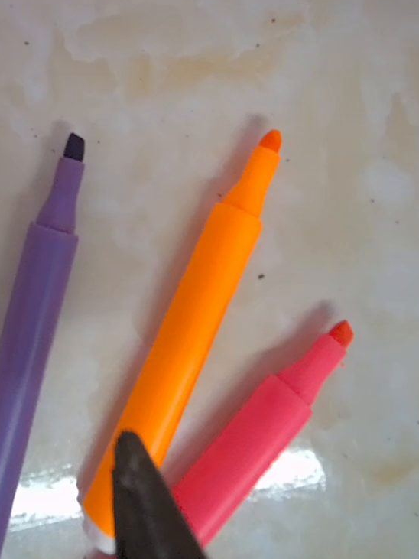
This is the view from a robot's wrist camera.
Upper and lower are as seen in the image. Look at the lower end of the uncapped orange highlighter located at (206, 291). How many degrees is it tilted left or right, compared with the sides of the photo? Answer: left by 23 degrees
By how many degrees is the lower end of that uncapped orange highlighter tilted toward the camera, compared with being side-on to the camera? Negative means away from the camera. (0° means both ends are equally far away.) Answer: 1
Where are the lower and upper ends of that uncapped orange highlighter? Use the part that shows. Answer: (134, 460) and (275, 130)
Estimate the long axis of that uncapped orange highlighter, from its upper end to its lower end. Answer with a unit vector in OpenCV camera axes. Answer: [-0.42, 0.91, -0.03]
